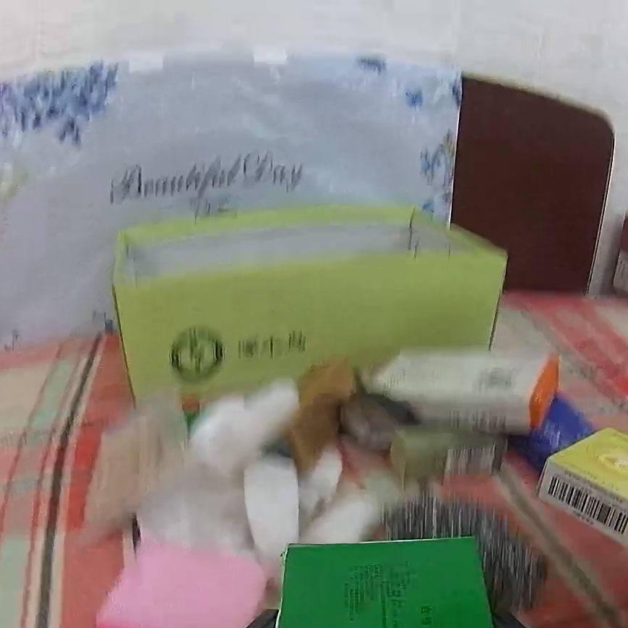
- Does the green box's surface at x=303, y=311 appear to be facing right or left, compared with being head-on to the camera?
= right
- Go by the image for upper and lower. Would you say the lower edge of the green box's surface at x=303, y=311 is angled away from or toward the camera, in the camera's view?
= away
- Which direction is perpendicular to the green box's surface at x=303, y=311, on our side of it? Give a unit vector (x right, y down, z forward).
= (0.30, 0.39, -0.87)
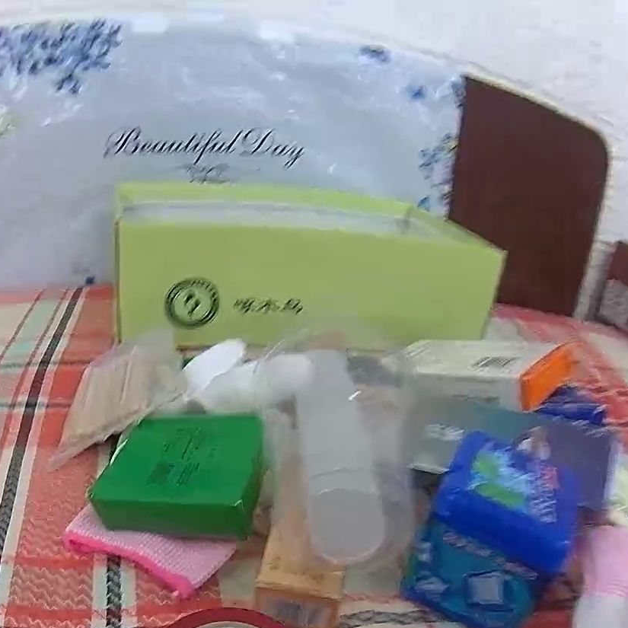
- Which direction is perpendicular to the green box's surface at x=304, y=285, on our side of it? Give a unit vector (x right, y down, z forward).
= (0.31, 0.40, -0.86)
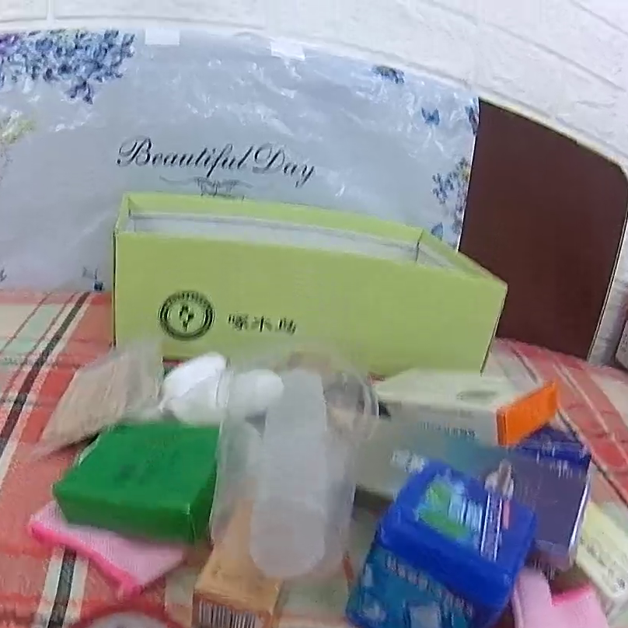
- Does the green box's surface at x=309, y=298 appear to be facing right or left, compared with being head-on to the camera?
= right
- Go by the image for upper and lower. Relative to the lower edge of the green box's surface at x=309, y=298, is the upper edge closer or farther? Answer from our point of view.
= closer
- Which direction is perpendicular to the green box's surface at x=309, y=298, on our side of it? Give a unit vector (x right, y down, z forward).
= (0.23, 0.38, -0.89)
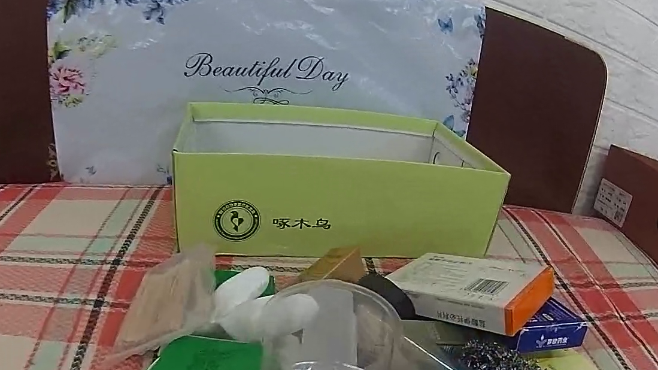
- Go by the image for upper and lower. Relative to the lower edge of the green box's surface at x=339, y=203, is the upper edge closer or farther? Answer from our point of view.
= closer
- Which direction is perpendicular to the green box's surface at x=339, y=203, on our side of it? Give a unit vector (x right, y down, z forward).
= (0.21, 0.42, -0.88)
